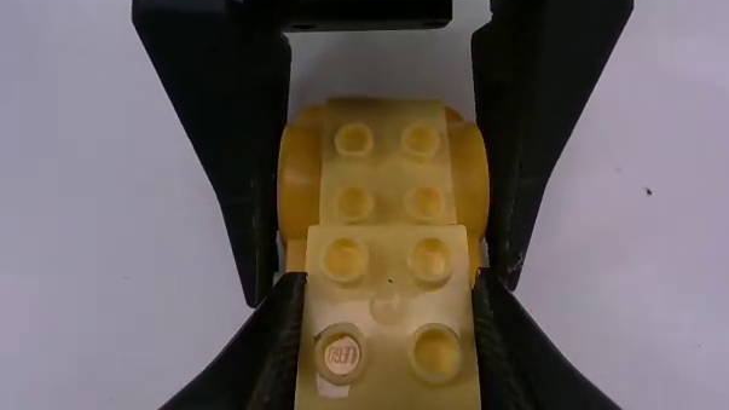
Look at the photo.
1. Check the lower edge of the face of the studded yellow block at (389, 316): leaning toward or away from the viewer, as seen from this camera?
Toward.
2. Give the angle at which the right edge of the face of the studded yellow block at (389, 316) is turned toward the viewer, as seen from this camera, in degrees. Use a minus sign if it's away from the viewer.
-3
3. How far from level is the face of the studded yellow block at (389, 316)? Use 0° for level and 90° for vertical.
3 deg.
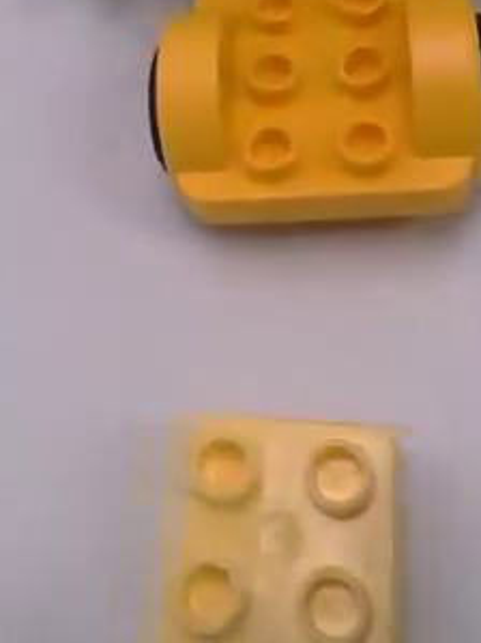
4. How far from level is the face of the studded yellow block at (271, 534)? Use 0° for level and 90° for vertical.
1 deg.
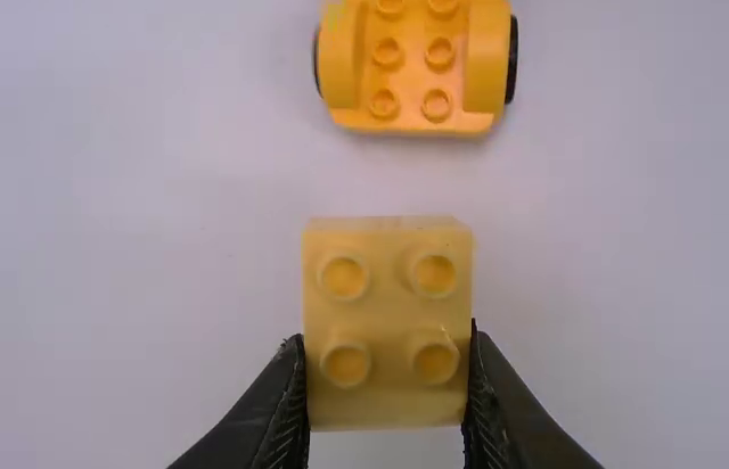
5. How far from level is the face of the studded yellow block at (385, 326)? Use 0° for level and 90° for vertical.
14 deg.
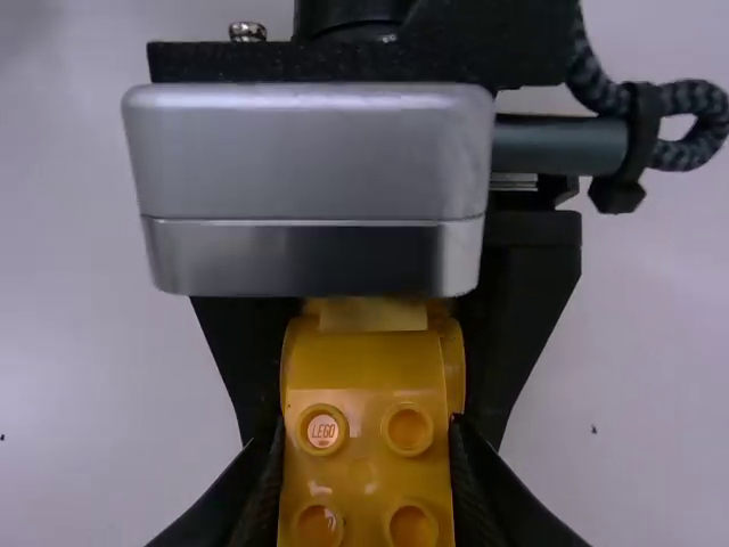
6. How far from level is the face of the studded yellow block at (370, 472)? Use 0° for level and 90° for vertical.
7 deg.
